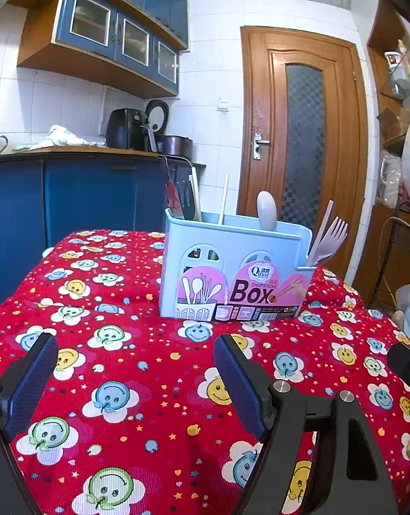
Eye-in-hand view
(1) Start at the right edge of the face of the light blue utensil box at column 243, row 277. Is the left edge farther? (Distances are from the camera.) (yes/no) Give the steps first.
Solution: Normal (right, down, forward): x=0.23, y=0.37, z=-0.90
Result: No.
